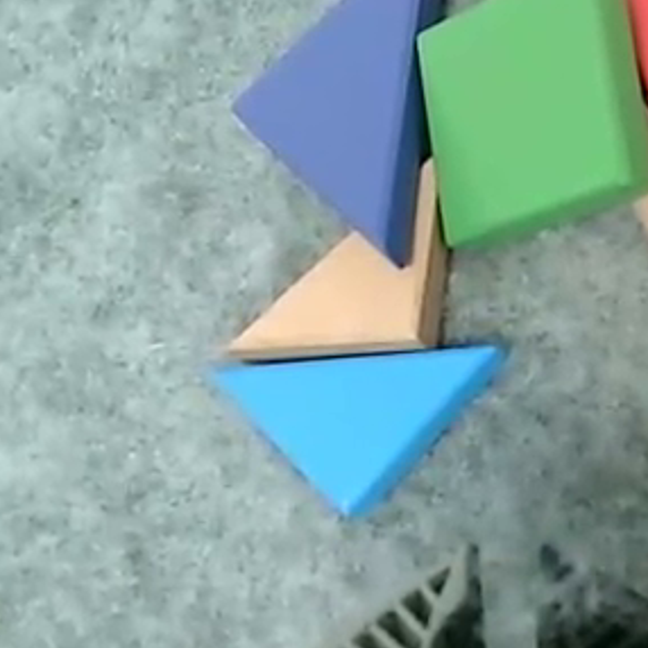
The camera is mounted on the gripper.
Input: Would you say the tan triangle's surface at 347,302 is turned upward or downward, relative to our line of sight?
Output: up
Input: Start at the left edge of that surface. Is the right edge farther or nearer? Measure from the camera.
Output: nearer
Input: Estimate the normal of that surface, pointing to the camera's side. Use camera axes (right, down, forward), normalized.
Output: x=-0.56, y=-0.39, z=-0.73
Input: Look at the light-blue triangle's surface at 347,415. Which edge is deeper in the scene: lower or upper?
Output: upper
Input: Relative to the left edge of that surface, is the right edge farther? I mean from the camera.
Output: no
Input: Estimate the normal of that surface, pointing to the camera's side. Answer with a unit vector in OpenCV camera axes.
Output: x=-0.46, y=-0.27, z=-0.85
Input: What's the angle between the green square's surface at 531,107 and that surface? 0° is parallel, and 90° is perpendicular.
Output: 20 degrees
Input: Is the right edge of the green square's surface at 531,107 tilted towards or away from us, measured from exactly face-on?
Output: towards
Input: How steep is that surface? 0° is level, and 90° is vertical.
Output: 21 degrees
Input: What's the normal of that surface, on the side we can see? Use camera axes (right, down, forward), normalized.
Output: x=-0.71, y=-0.07, z=-0.70
